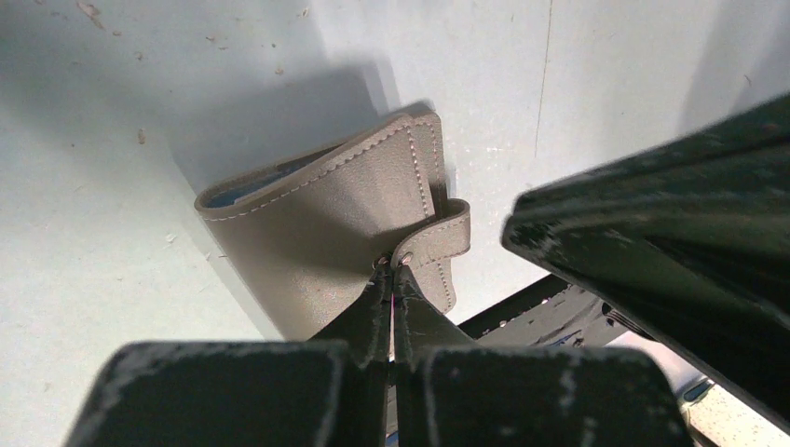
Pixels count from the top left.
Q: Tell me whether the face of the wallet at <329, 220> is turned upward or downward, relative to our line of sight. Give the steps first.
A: Normal (right, down, forward): x=0.49, y=0.47, z=-0.74
Result: Down
